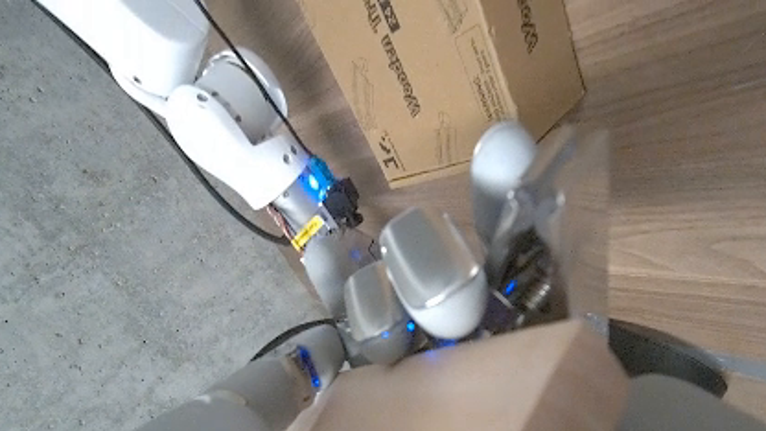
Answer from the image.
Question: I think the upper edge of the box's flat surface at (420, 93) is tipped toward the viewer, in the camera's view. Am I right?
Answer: yes

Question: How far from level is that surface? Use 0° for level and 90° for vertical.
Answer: 1°

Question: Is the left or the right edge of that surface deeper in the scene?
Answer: the left edge

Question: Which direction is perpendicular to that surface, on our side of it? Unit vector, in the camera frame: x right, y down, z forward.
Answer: [-0.66, 0.56, -0.50]

